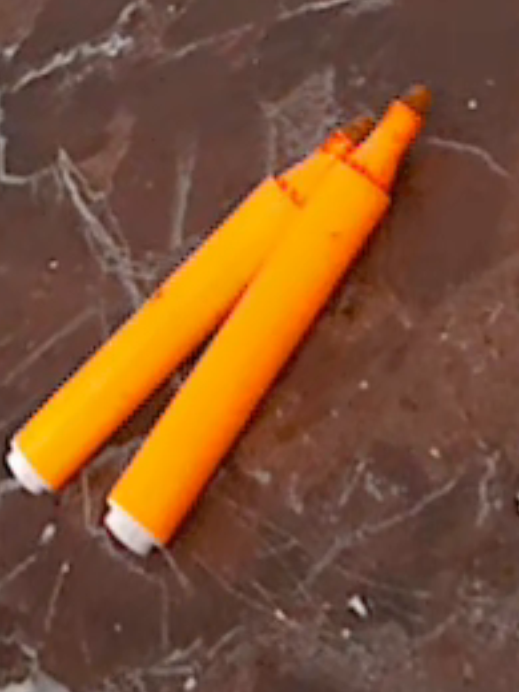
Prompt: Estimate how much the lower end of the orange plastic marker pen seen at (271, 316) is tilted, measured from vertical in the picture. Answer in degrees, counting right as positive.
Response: -32

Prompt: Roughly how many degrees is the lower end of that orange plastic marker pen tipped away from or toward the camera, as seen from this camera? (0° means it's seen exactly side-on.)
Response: toward by 6°

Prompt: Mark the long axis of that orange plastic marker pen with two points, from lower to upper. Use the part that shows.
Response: (125, 547) and (415, 88)

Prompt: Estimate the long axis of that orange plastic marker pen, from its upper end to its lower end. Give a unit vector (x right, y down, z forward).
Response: (-0.57, 0.82, -0.08)

